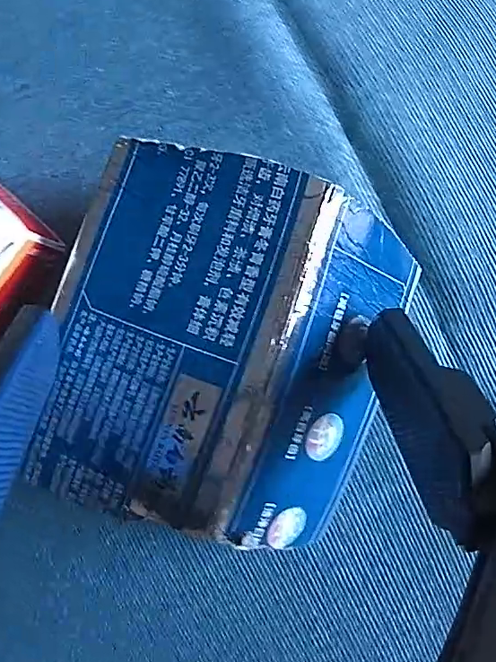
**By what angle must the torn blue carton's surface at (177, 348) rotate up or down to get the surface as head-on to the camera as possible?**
0 degrees

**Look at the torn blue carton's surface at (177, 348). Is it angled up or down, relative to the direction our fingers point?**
Up

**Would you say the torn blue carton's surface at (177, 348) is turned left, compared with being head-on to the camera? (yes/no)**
Yes

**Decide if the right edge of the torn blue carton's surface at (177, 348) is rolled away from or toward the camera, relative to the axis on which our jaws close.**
Toward

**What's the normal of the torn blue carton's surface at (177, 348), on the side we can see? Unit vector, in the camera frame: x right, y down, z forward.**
x=-0.28, y=-0.02, z=-0.96

